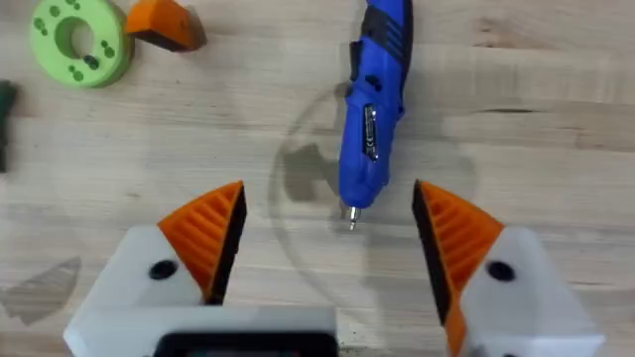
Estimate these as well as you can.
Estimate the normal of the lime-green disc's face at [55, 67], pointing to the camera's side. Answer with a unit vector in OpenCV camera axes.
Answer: [-0.05, 0.17, -0.99]
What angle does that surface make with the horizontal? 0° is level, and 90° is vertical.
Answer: 0°
